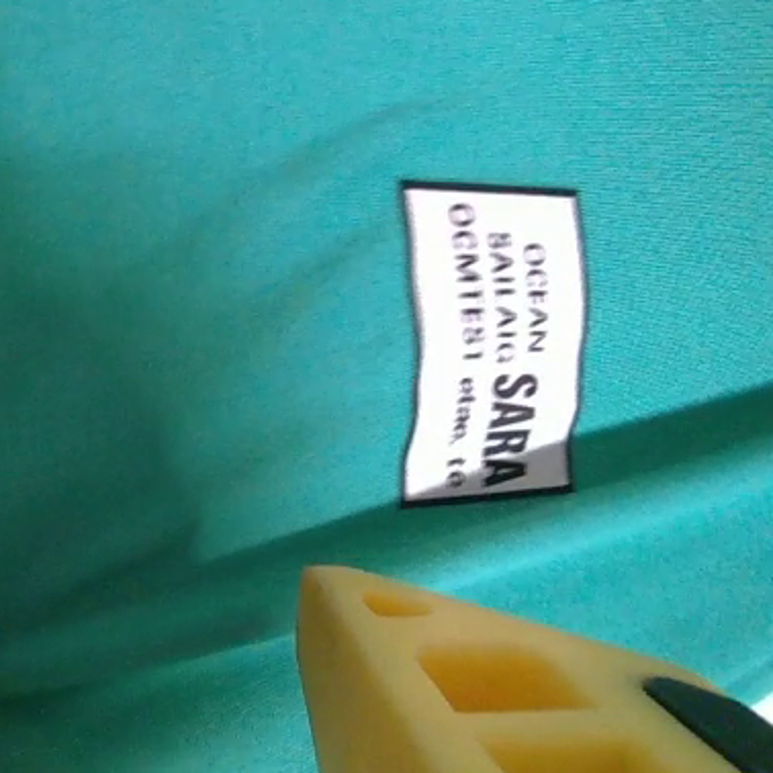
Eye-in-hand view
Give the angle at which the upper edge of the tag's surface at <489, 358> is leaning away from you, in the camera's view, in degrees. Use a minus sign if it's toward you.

-6

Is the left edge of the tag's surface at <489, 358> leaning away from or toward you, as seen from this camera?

Toward.

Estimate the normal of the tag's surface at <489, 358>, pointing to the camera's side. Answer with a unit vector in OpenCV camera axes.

(0.54, 0.12, -0.83)

